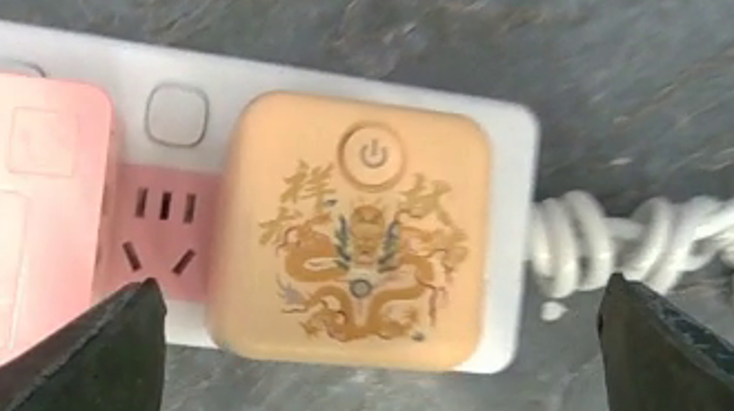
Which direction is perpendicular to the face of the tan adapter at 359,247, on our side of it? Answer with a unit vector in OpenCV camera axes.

[0.20, -0.12, -0.97]

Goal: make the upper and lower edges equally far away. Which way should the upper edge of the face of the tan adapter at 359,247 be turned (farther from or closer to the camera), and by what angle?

turn it closer to the camera by 5°

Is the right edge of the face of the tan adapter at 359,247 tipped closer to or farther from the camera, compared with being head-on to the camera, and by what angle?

farther from the camera by 11°

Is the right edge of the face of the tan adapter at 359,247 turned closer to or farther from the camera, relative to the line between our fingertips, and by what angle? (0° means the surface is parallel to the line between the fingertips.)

farther from the camera by 13°

